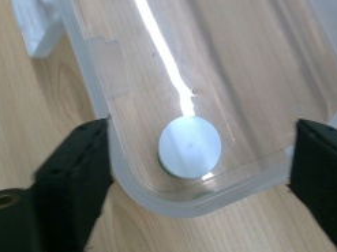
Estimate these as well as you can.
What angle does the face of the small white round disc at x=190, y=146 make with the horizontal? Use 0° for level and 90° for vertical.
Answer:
5 degrees.
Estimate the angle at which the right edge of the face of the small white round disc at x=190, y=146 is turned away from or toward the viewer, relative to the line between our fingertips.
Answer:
1 degree away.
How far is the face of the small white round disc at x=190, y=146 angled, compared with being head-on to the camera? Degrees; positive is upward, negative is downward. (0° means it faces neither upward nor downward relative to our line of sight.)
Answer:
3
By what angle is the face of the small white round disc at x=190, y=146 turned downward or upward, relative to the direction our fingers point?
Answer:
26 degrees up.
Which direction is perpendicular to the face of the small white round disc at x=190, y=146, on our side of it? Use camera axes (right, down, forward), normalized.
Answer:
[0.00, -0.12, -0.99]
